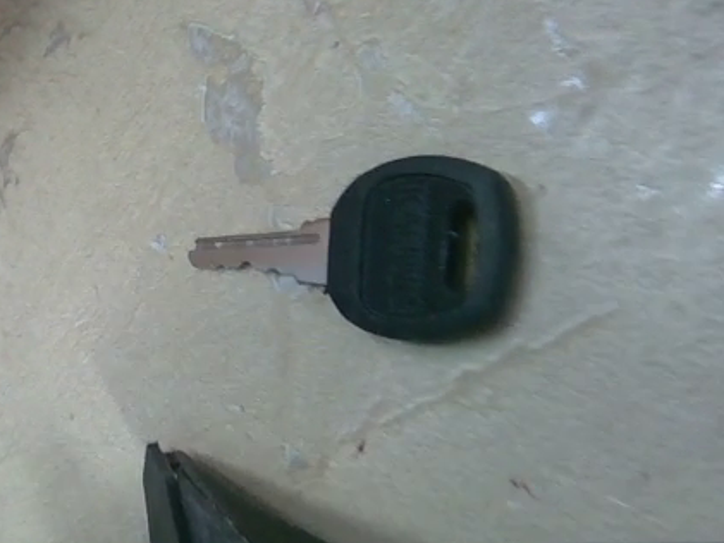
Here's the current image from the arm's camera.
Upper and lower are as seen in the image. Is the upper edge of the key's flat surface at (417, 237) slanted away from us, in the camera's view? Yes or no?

yes

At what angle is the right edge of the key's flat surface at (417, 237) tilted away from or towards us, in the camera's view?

towards us by 23 degrees

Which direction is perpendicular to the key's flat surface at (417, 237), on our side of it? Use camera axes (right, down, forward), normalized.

[-0.45, -0.11, -0.89]

